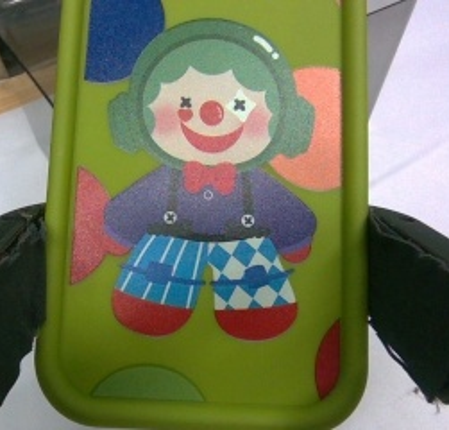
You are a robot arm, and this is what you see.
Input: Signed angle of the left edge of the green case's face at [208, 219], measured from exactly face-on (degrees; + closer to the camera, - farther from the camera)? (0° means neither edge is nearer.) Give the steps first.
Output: Normal (right, down, forward): (0.13, -0.09, -0.99)
Result: 5
